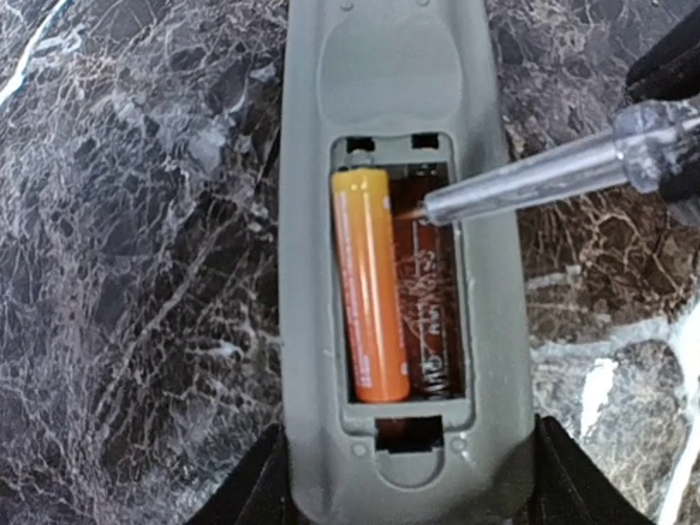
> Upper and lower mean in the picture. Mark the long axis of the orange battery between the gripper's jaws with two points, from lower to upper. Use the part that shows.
x=384, y=402 and x=356, y=169
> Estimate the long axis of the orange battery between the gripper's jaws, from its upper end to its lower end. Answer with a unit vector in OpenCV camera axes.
[0.11, 0.99, -0.08]
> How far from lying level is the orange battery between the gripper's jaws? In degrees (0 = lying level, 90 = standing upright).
4 degrees.
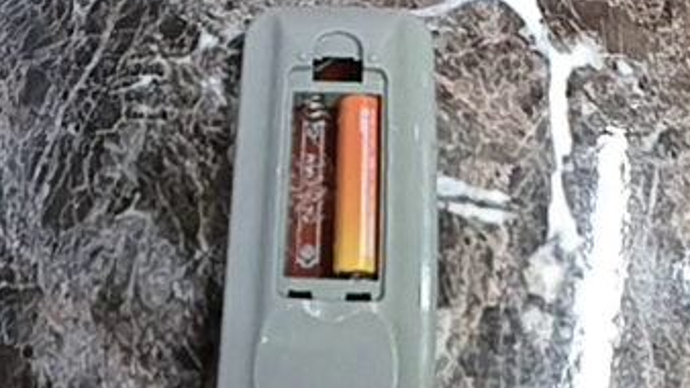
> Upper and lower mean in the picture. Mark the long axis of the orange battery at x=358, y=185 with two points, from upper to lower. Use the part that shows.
x=360, y=95 and x=354, y=275
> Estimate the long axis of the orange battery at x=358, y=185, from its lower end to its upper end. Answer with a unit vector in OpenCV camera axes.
[0.04, -0.95, 0.30]
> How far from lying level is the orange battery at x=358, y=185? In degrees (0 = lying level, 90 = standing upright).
1 degree.
